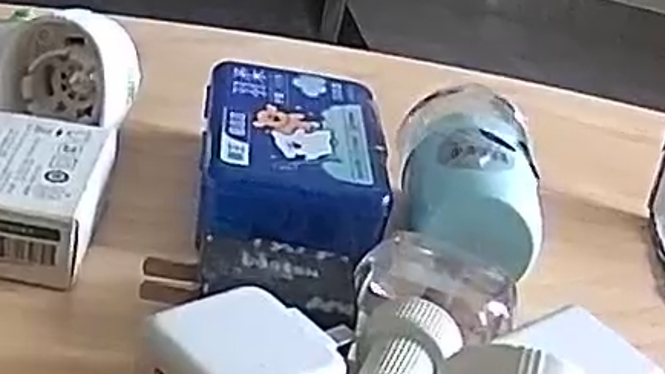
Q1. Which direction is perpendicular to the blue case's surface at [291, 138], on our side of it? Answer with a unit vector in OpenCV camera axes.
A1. [0.20, -0.86, -0.48]

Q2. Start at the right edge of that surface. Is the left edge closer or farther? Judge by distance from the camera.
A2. Closer

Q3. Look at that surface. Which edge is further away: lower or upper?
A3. The upper edge

